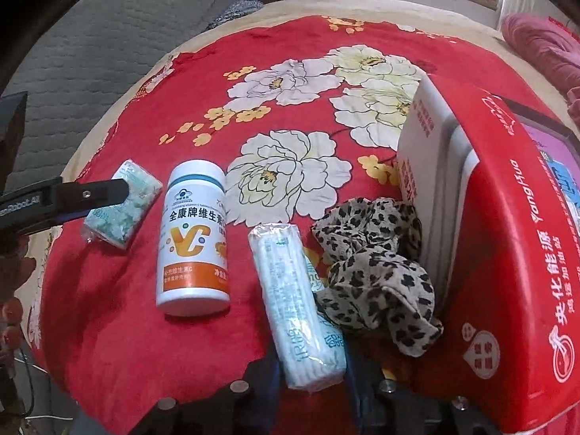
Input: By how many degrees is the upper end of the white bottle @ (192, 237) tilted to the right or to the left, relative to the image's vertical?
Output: right by 4°
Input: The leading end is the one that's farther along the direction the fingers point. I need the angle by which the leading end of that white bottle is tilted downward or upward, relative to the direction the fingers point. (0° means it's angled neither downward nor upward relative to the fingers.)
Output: up by 56°
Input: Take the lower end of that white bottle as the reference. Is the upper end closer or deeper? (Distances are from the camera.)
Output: deeper
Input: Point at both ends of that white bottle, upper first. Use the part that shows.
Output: (201, 160) and (192, 316)
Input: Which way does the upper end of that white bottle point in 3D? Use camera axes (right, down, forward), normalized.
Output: (-0.13, -0.82, 0.56)
